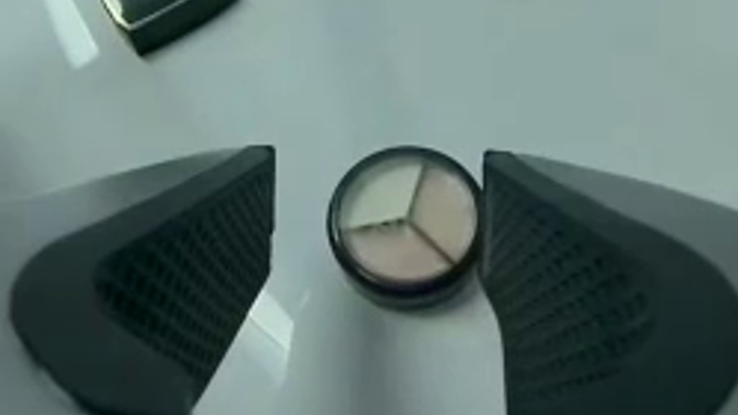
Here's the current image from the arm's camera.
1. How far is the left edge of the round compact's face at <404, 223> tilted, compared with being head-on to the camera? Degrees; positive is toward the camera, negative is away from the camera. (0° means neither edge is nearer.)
-3
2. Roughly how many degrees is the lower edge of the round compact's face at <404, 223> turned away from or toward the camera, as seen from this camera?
20° toward
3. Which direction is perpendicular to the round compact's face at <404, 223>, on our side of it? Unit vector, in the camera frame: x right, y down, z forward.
x=-0.10, y=-0.37, z=-0.92
